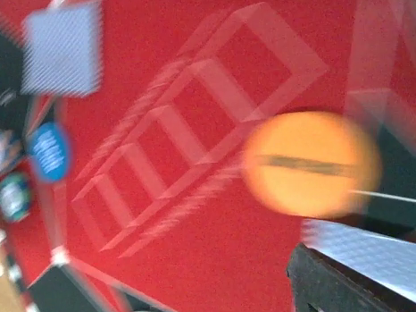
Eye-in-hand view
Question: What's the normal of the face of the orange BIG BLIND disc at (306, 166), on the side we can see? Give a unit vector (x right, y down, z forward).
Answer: [-0.49, 0.12, -0.87]

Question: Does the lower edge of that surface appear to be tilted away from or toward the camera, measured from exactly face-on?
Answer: away

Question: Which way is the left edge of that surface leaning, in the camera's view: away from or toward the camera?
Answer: away

